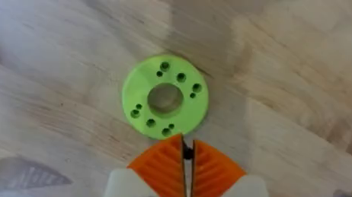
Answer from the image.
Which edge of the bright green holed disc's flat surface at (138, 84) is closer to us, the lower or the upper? The upper edge.
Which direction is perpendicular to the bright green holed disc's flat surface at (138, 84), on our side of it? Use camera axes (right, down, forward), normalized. x=0.06, y=0.30, z=-0.95
